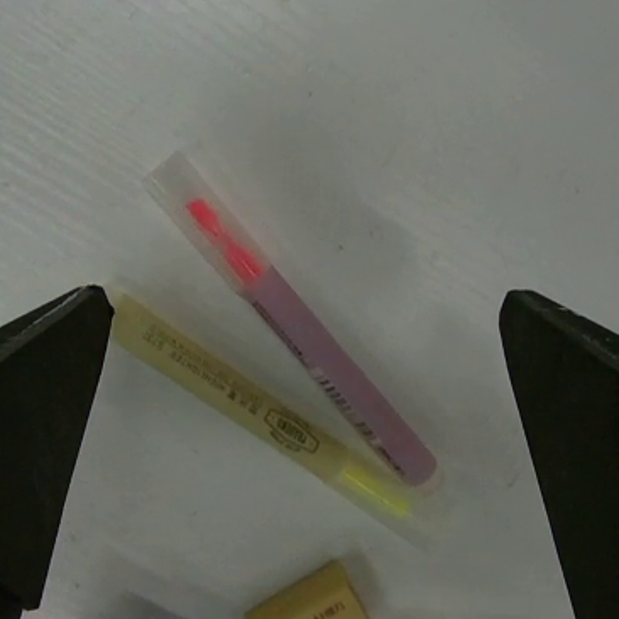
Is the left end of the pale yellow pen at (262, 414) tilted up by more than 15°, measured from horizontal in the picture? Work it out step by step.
Ends: left (104, 305); right (431, 530)
Result: Yes
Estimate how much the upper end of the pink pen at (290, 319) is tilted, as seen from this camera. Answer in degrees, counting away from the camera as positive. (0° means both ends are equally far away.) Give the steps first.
Ends: upper (160, 165); lower (429, 483)
Axis, lower to upper (right, down, forward): (-0.62, -0.73, -0.27)
Result: -17
